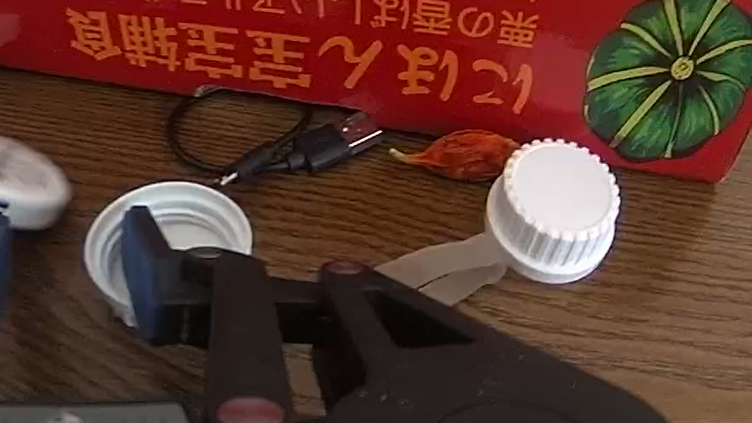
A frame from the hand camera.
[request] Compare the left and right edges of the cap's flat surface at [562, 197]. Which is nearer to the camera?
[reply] the left edge
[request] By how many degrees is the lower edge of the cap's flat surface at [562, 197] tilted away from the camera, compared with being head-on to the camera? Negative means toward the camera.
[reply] -44
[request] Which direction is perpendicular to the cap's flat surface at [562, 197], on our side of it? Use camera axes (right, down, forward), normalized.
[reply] (0.11, -0.64, -0.76)
